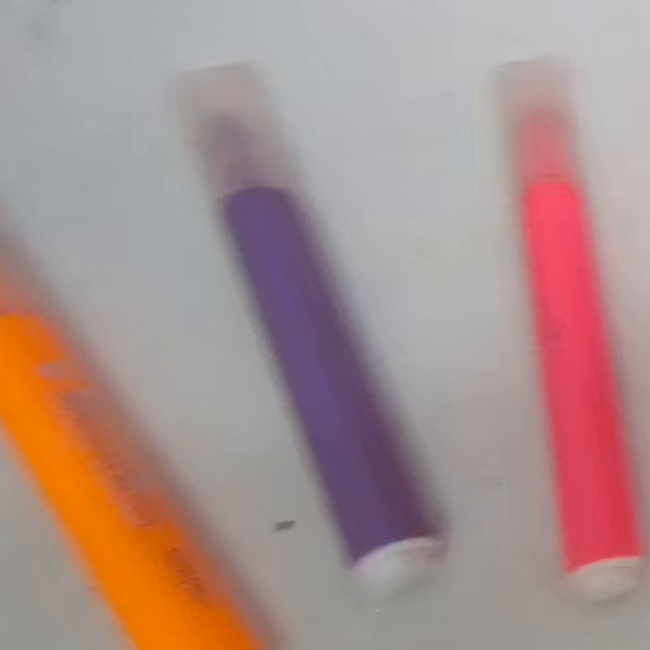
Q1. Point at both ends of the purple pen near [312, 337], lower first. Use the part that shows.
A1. [411, 585] and [206, 69]

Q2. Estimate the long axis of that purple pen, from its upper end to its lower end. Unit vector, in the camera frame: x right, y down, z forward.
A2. [0.28, 0.78, -0.56]

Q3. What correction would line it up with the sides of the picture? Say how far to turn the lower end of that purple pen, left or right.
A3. turn it left by 22 degrees

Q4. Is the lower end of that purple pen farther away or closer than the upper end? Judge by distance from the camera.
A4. closer

